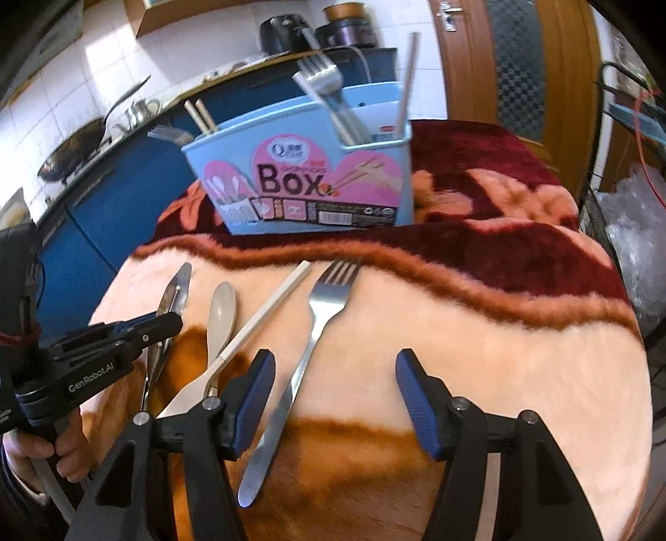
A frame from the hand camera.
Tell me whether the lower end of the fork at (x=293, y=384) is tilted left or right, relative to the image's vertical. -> Left
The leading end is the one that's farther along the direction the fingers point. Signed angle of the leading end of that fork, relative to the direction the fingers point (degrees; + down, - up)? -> -42
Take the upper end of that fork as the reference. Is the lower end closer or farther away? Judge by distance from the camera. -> Closer
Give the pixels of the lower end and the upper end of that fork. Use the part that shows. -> (x=241, y=507) and (x=346, y=257)
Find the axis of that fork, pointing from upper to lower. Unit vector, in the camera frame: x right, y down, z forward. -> [-0.33, 0.75, -0.58]
